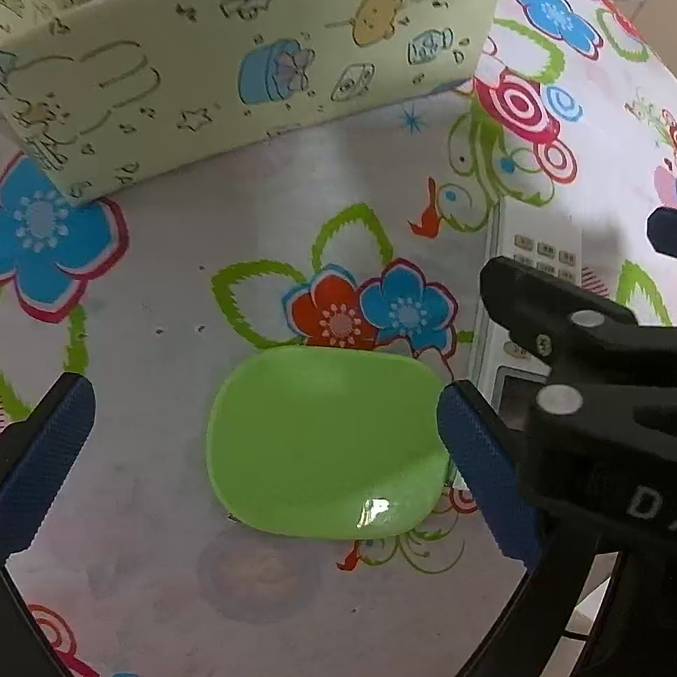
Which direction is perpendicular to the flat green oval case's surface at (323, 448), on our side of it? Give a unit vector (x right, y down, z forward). (0.13, -0.15, -0.98)
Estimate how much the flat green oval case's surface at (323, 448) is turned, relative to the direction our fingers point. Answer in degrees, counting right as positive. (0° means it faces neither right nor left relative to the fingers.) -4
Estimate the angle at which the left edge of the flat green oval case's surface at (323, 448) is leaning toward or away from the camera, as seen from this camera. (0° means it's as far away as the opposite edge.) toward by 6°
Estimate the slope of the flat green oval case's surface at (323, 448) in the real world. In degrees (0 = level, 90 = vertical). 1°
